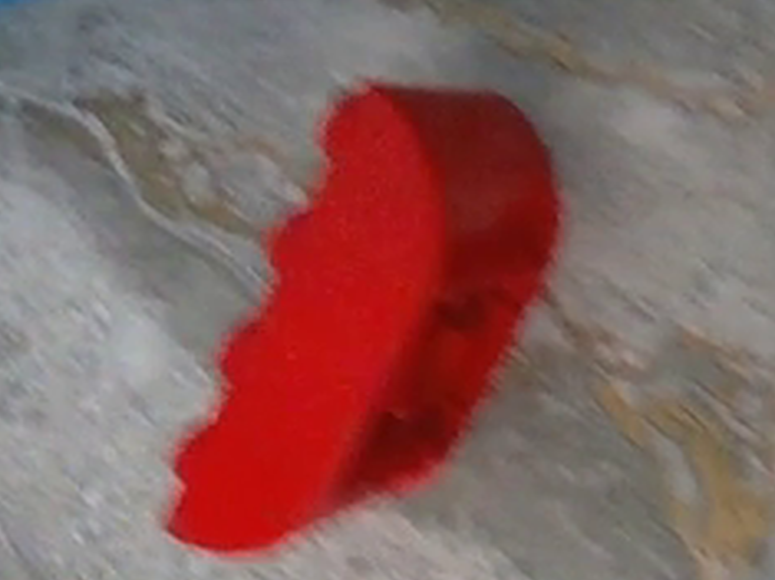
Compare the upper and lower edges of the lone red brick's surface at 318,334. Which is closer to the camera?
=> Upper.
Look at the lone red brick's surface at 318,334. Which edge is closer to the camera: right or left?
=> Right.
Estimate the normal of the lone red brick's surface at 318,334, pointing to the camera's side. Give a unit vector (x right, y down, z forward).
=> x=-0.52, y=0.11, z=-0.85
